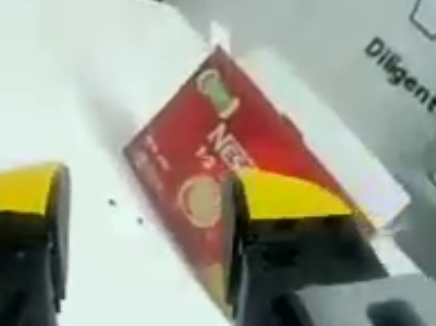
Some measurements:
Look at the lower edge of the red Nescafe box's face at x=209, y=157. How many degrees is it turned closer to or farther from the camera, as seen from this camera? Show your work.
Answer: Normal (right, down, forward): [-0.54, 0.03, -0.84]
Result: 1 degree farther
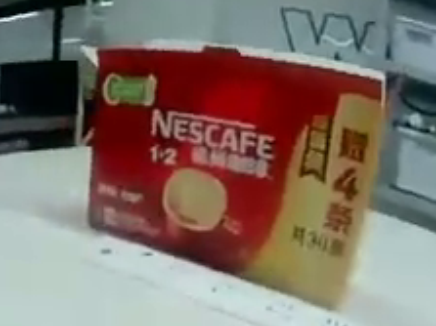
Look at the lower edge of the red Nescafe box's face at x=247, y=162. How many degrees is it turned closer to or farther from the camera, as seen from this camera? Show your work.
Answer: Normal (right, down, forward): [-0.44, 0.07, -0.89]
Result: 4 degrees farther
